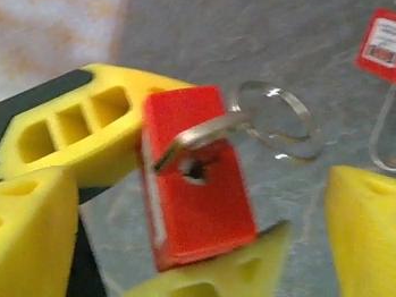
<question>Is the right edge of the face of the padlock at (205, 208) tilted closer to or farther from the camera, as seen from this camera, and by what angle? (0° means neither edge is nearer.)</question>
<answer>6° farther</answer>
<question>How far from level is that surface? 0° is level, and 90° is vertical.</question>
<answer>63°</answer>
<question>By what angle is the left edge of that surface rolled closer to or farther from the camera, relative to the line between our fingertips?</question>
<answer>6° closer</answer>
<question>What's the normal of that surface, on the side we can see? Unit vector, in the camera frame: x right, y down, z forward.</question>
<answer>x=0.09, y=-0.08, z=-0.99</answer>
